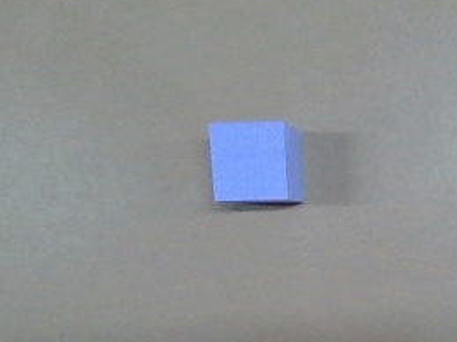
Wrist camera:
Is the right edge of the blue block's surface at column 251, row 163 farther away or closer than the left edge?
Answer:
closer
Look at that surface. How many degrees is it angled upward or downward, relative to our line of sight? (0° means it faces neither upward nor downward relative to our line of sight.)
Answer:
downward by 1°
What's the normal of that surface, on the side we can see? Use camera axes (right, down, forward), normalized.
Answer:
(-0.31, 0.04, -0.95)
